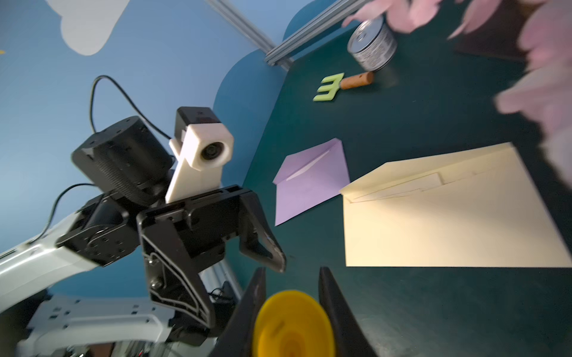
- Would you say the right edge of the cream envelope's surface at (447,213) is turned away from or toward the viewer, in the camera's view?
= Toward.
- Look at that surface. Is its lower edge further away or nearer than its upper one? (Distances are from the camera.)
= Nearer.
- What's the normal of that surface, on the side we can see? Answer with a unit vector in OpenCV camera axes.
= [-0.76, -0.35, -0.55]
